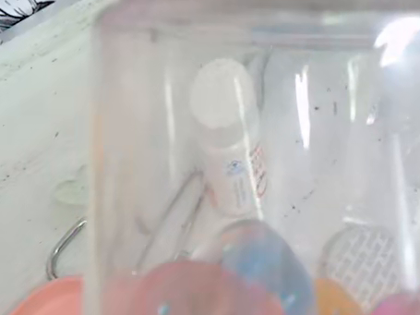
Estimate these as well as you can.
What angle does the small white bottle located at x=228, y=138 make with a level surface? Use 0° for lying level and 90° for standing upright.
38 deg
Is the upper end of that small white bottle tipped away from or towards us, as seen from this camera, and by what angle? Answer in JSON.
{"direction": "away", "degrees": 3}
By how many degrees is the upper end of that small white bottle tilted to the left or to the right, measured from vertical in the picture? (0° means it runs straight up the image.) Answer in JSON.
{"direction": "left", "degrees": 10}
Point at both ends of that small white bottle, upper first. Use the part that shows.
x=214, y=58 and x=242, y=219
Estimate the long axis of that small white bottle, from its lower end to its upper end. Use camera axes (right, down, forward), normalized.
x=-0.18, y=-0.98, z=0.02
